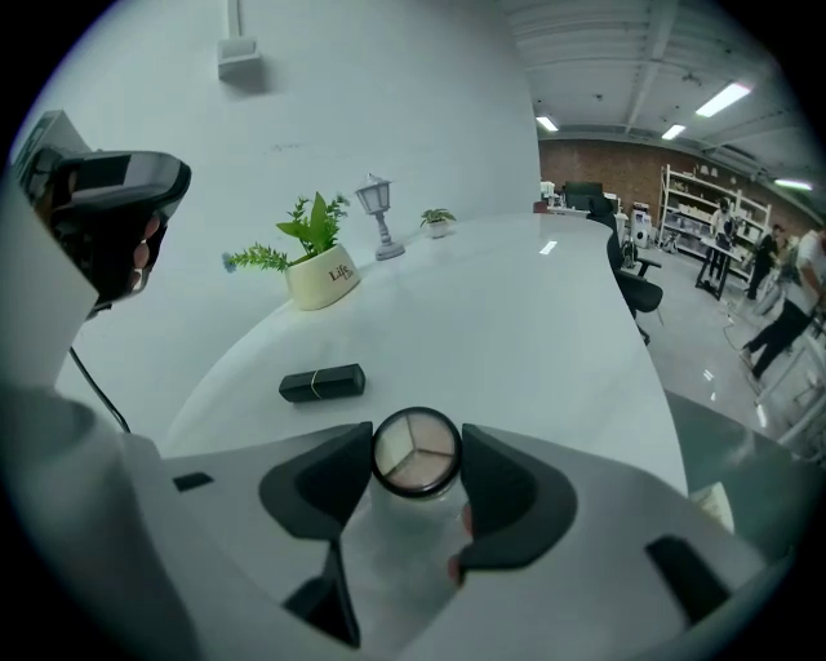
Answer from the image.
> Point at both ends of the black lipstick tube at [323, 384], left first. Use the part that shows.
[279, 391] and [365, 377]
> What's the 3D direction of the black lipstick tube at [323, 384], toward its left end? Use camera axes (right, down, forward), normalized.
[-0.97, 0.22, 0.07]
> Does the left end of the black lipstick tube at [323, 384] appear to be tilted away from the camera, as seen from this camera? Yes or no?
Yes
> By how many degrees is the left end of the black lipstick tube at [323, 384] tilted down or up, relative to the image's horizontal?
Down by 9 degrees
